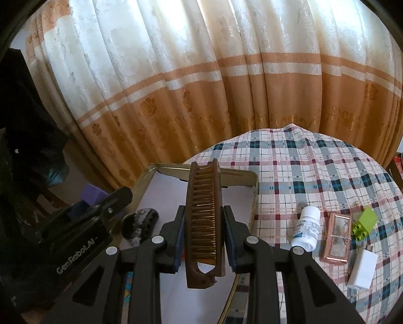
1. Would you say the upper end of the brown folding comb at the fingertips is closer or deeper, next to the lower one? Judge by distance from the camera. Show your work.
Ends: upper (205,158); lower (202,288)
Axis, lower to upper (right, down, forward): x=0.03, y=-0.80, z=0.60
Result: Deeper
